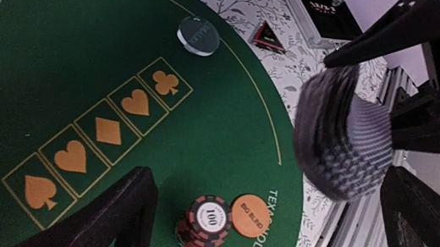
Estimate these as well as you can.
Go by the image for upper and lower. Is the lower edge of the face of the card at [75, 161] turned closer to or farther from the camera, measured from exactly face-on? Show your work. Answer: Normal (right, down, forward): (0.47, -0.37, -0.80)
Result: closer
